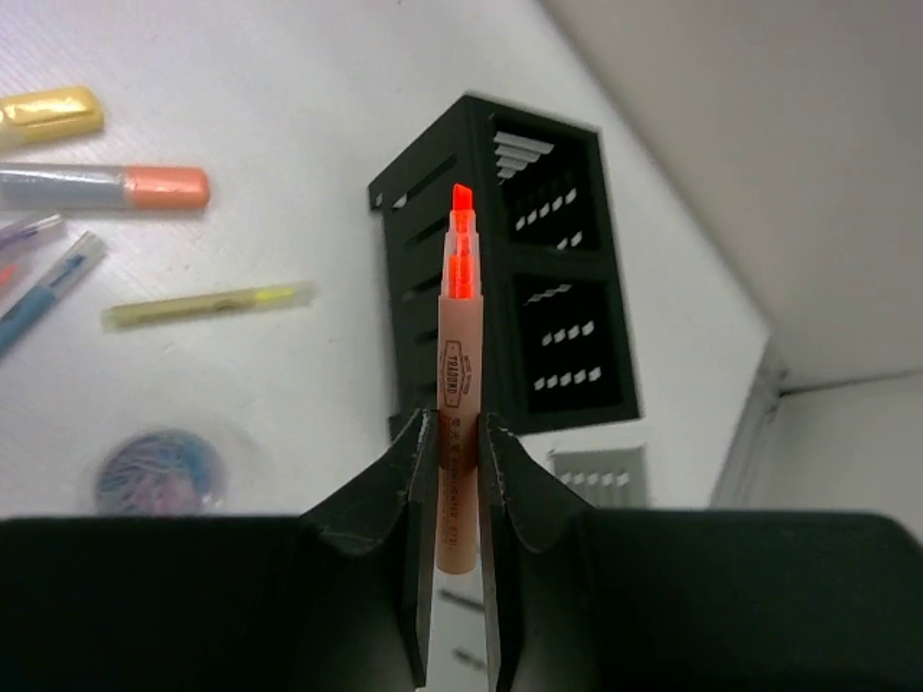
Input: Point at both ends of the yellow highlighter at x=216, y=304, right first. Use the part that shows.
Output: x=316, y=291 and x=102, y=318
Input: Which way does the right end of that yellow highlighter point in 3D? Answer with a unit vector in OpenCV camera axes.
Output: [0.77, -0.17, 0.61]
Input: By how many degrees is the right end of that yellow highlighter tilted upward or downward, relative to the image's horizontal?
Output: upward by 7 degrees
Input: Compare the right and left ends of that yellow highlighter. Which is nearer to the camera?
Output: the left end
